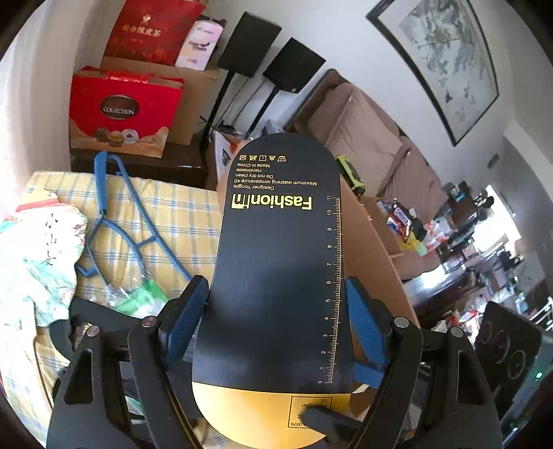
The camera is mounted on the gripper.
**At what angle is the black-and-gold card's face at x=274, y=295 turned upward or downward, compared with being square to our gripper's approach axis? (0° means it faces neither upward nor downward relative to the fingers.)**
35 deg up

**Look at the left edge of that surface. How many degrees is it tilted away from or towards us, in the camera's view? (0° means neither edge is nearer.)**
1 deg away

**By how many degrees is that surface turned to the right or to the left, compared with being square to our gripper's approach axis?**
3 deg left

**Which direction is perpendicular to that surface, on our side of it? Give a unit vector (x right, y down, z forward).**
(-0.02, -0.33, -0.94)

